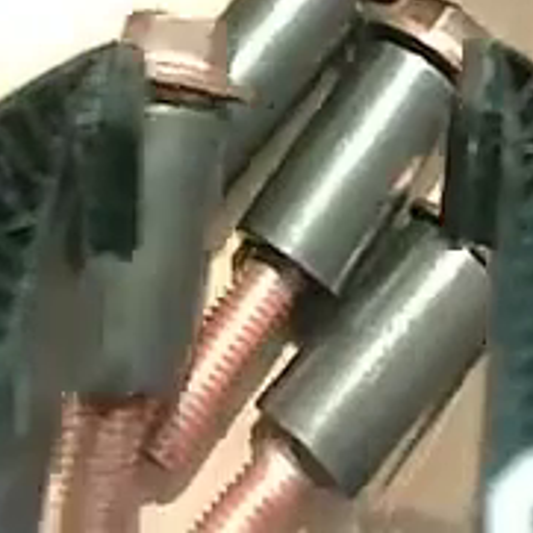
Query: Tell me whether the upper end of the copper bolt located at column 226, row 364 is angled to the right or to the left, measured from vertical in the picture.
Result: right
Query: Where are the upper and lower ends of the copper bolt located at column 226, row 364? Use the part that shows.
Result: column 280, row 258 and column 167, row 477
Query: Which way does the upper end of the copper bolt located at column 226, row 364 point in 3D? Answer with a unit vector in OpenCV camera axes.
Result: [0.48, -0.87, 0.05]
